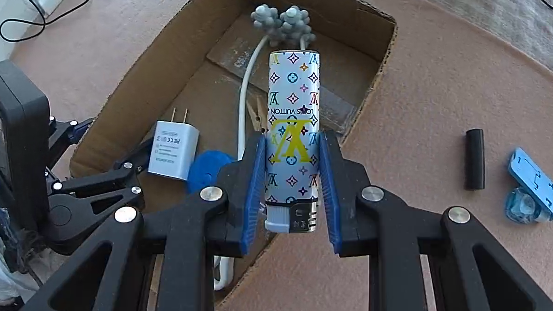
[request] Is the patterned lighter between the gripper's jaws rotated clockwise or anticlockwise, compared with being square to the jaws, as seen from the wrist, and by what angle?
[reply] 3° clockwise.
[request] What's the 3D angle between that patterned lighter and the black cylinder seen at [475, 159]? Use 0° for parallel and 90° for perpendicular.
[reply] 12°.
